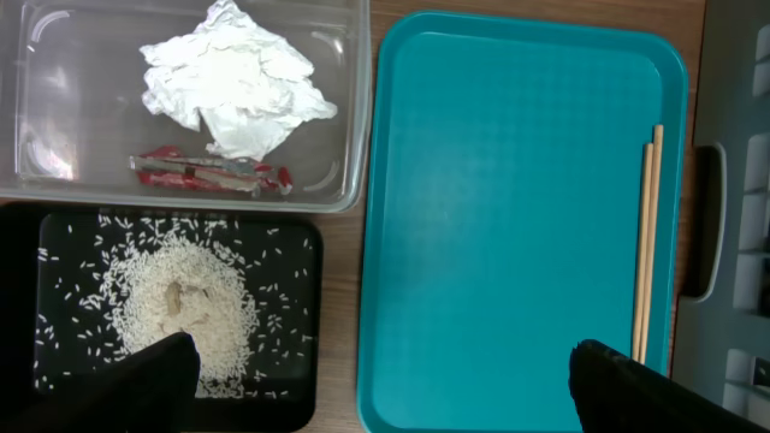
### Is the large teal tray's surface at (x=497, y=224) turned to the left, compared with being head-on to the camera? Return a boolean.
false

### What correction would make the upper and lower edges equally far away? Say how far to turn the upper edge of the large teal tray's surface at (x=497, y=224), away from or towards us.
turn it 2 deg away from us

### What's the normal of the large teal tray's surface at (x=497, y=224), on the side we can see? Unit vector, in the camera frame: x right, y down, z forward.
x=0.08, y=0.01, z=-1.00

